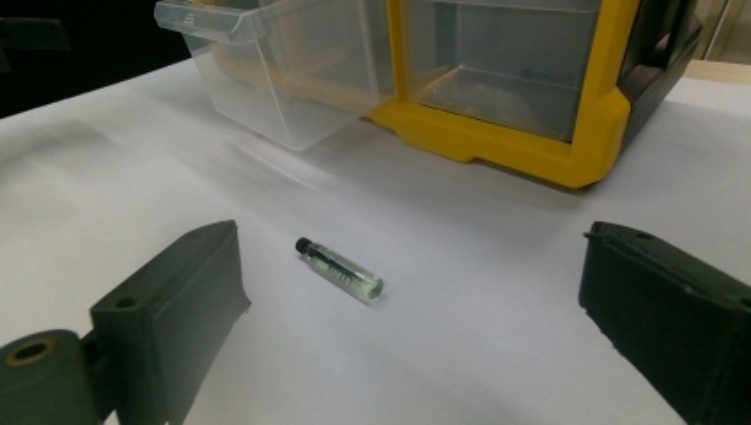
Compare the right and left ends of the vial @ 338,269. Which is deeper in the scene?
the left end

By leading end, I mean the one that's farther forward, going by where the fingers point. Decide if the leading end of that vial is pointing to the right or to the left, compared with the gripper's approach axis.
to the left

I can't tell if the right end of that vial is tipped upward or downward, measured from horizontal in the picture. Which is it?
downward

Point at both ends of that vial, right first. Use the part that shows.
380,295 and 296,242

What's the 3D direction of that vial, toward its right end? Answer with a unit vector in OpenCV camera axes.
[0.75, 0.36, -0.56]

